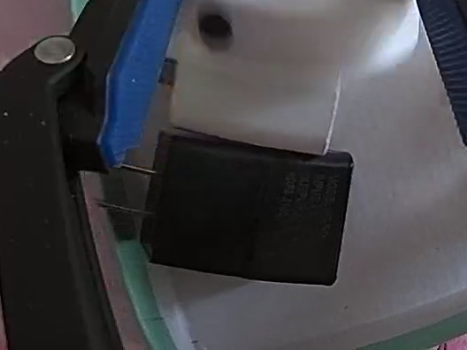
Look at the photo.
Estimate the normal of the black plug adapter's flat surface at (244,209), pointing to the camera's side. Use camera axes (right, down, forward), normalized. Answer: [0.11, 0.15, -0.98]
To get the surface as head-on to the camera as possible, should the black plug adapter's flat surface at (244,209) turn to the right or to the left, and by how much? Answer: Turn it 8° left.
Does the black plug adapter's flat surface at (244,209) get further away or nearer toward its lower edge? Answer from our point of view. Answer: Further away.
